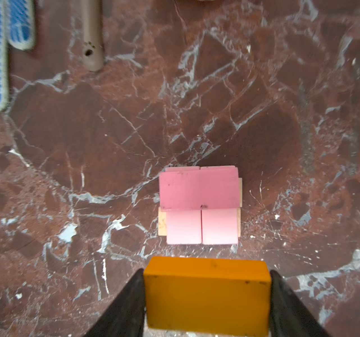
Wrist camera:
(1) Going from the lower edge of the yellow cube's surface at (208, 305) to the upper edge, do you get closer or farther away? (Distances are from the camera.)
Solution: Closer
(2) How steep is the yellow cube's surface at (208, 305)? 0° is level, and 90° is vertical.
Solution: 7 deg
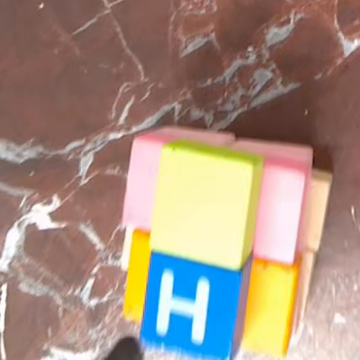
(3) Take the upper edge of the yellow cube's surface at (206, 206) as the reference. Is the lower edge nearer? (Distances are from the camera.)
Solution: No
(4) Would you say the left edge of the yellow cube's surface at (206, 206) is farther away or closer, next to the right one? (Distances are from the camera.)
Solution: Farther away
